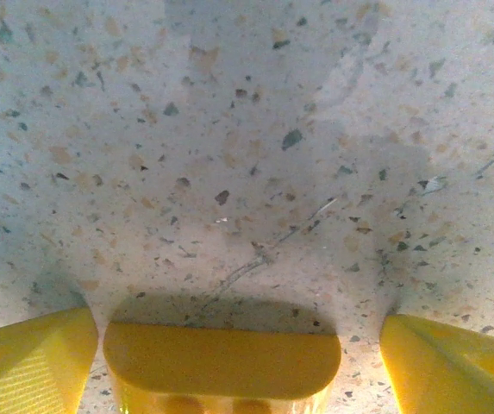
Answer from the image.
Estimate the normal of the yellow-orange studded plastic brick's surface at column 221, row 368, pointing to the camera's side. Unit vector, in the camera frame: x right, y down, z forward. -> (0.08, -0.85, -0.53)
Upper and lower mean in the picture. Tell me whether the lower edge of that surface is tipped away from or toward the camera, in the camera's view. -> toward
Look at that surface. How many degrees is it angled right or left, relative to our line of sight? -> right by 2 degrees
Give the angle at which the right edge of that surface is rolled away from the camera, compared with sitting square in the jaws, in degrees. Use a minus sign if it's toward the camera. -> 4
